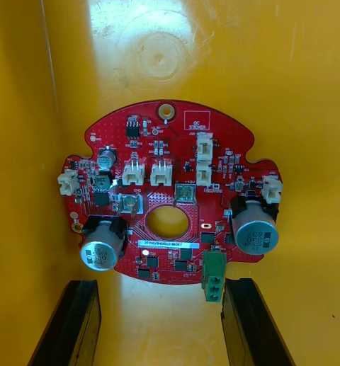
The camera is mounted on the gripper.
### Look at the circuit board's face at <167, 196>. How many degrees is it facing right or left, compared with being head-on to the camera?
5 degrees left.

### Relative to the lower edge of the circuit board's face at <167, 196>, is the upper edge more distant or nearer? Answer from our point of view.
Nearer.

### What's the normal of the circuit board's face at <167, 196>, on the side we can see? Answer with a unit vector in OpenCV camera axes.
x=-0.06, y=0.48, z=-0.87

